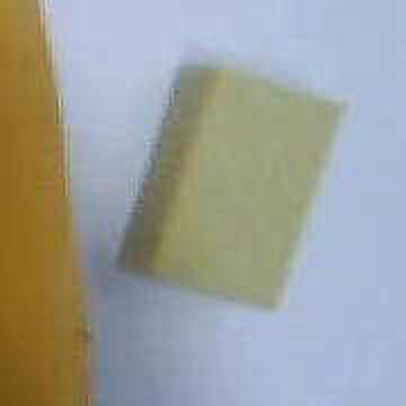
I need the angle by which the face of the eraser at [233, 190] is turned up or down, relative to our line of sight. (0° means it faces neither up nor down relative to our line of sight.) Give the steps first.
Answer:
Normal (right, down, forward): (0.48, 0.11, -0.87)
Result: Down by 7°.
